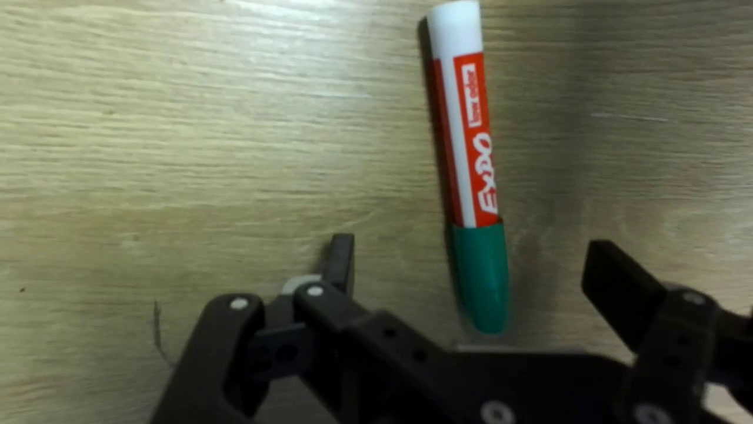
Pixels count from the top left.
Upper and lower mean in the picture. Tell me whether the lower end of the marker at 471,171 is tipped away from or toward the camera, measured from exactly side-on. away from the camera
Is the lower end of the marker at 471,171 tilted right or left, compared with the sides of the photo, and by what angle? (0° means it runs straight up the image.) right by 7 deg
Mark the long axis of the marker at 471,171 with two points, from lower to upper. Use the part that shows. 490,333 and 451,1
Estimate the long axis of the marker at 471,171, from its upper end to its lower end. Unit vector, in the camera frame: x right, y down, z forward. [0.18, 0.93, 0.31]
